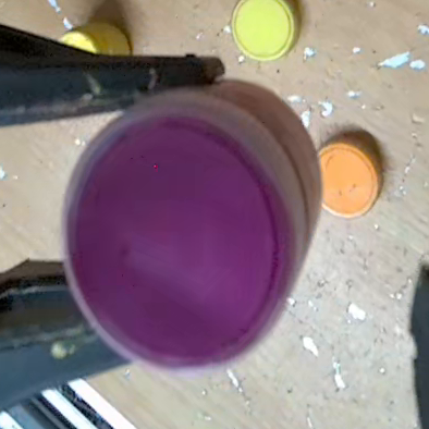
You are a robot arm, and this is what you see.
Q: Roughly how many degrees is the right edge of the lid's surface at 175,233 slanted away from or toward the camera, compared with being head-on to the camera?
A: toward by 11°
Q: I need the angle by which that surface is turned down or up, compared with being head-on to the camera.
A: down by 22°
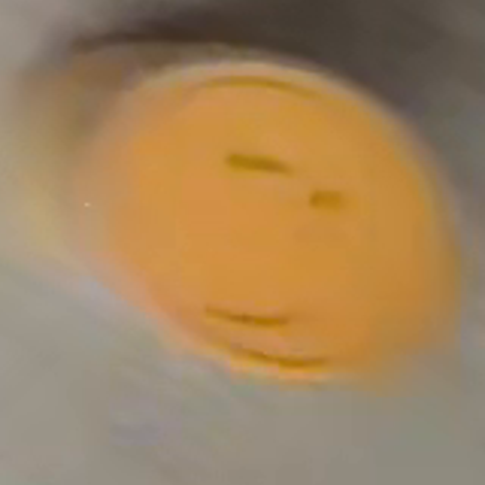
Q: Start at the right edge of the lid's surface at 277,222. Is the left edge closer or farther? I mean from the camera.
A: closer
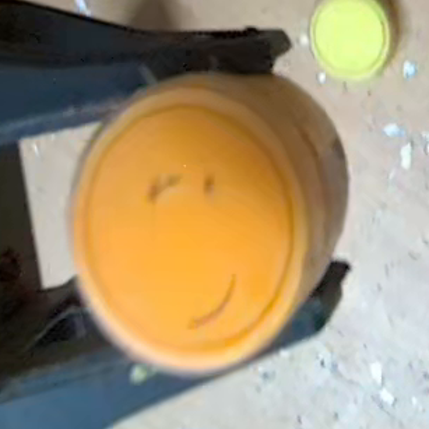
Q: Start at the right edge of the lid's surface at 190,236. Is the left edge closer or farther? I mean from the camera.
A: farther
